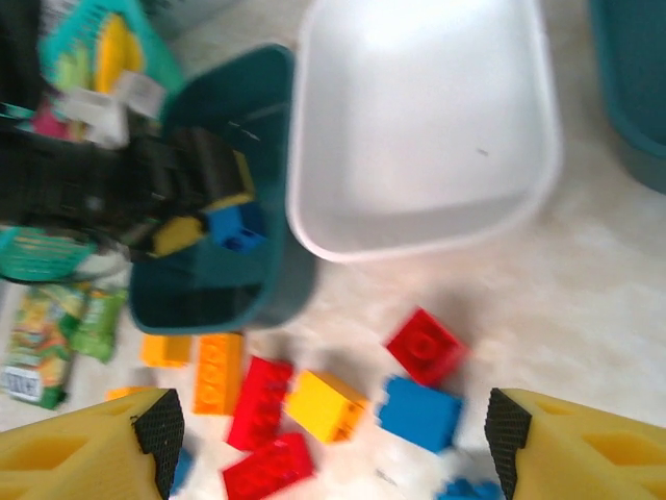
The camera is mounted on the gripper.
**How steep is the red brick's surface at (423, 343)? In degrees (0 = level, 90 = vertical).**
5°

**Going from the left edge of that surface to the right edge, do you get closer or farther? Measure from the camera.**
closer

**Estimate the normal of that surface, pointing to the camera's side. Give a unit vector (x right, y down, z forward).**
x=-0.53, y=-0.20, z=-0.82

